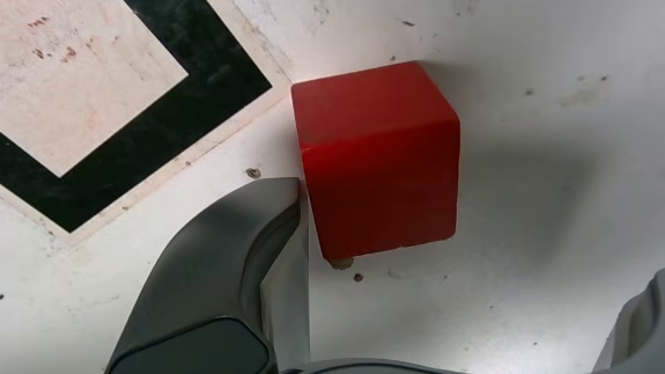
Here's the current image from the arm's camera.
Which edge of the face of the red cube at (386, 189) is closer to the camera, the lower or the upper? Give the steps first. Normal (right, down, forward): (0.10, 0.50, -0.86)
Result: the upper edge
